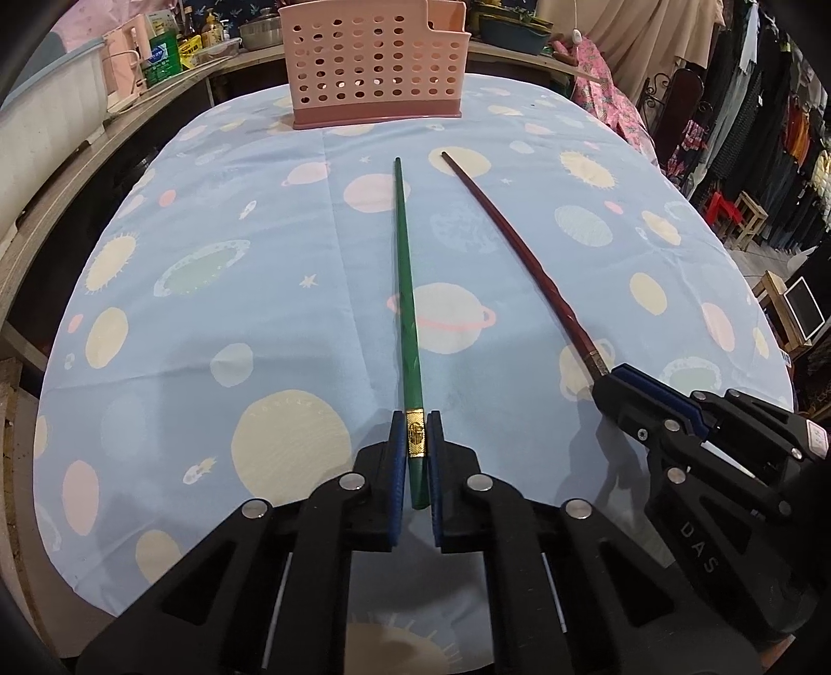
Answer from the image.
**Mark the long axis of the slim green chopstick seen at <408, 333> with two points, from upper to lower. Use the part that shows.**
<397, 158> and <421, 508>

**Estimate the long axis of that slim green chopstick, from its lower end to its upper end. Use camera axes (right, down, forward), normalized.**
x=-0.07, y=-0.86, z=0.50

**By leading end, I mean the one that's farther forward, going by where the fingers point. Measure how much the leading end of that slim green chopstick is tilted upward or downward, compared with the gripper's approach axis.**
upward by 44 degrees

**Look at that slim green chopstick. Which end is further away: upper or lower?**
the upper end

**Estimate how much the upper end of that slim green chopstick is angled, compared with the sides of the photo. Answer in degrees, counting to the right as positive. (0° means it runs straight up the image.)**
-4

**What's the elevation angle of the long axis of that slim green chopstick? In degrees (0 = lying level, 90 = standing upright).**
1 degree

